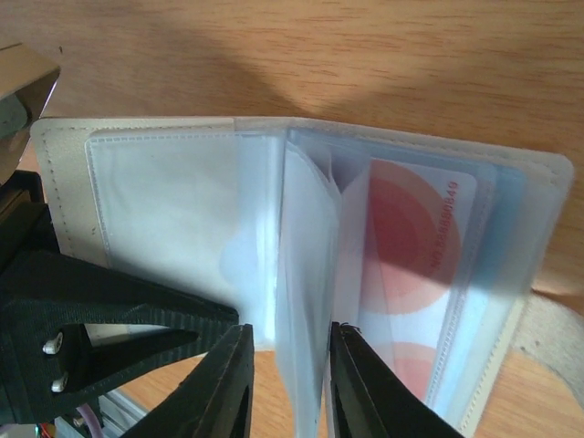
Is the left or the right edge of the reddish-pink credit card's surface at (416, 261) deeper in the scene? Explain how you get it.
Normal (right, down, forward): (-0.46, 0.34, -0.82)
Result: Left.
